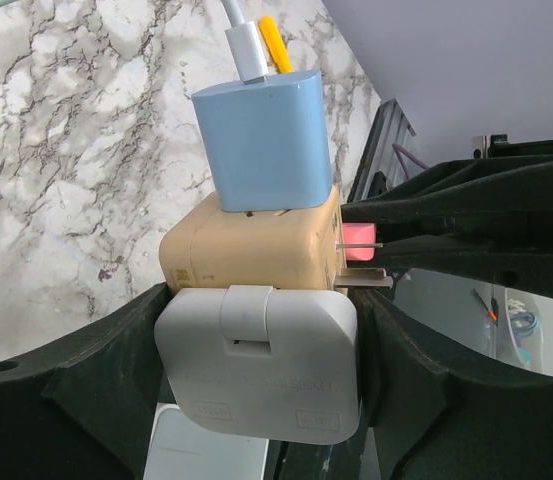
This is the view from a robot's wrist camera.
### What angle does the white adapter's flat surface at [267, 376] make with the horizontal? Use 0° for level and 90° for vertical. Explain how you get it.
Normal (right, down, forward): (-0.22, 0.41, -0.88)
Up: (0.72, -0.22, -0.66)
Result: 71 deg

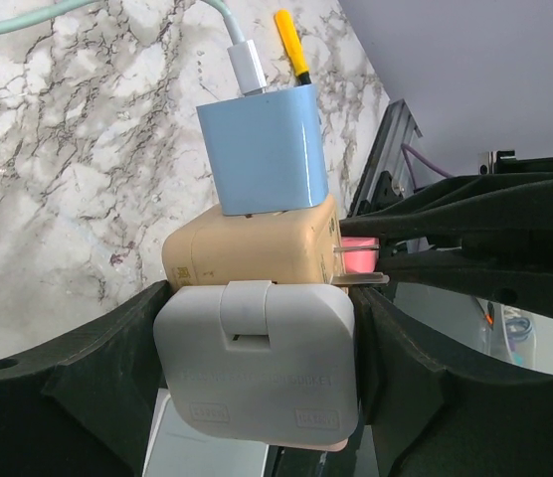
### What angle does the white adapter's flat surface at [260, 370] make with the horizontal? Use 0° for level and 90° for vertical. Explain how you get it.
Normal (right, down, forward): (-0.24, 0.30, -0.92)
Up: (0.73, -0.19, -0.65)
Result: 68 deg

